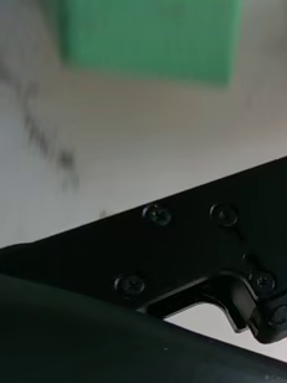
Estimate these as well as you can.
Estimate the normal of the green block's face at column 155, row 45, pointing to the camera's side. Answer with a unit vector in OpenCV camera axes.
[0.23, 0.53, -0.82]

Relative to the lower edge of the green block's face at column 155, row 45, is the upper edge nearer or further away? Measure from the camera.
nearer

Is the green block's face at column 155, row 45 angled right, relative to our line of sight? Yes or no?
yes

